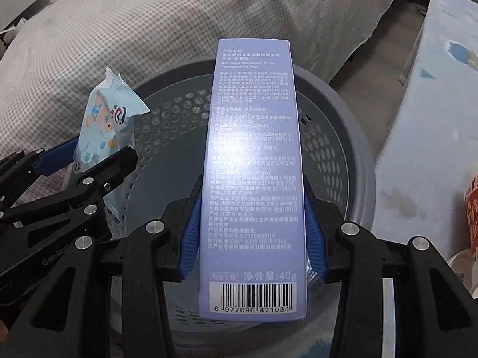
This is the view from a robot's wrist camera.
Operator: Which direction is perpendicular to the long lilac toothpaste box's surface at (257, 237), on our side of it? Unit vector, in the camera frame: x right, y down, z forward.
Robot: (-0.03, -0.33, -0.94)
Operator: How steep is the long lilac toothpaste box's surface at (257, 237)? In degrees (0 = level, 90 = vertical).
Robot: 11°
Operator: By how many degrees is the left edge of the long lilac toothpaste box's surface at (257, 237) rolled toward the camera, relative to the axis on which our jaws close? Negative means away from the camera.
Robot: 1
